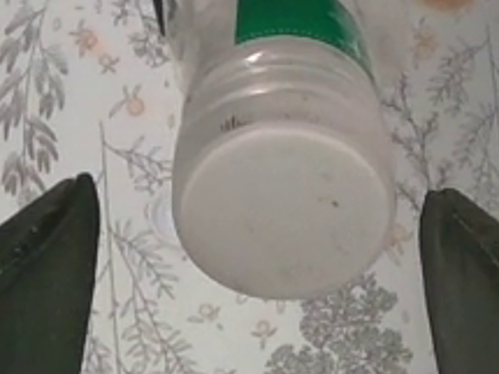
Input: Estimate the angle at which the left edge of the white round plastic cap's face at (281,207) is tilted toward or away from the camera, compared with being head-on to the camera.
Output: 0°.
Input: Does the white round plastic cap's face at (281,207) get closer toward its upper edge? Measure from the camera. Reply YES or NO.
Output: YES
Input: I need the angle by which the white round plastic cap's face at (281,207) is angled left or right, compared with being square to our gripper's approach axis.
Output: 0°.
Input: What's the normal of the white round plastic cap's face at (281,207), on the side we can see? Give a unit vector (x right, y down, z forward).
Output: (-0.03, 0.56, -0.83)
